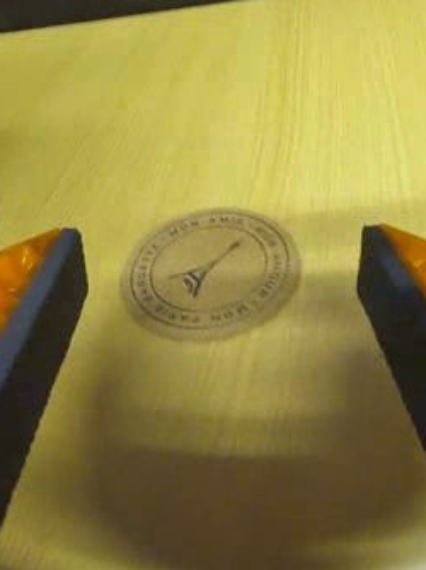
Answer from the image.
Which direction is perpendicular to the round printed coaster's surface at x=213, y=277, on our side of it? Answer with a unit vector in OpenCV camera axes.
[-0.27, -0.49, -0.83]
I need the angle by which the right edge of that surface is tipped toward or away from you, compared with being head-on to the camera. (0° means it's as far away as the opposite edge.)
Toward me by 18 degrees
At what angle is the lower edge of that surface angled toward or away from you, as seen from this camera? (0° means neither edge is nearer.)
Toward me by 31 degrees
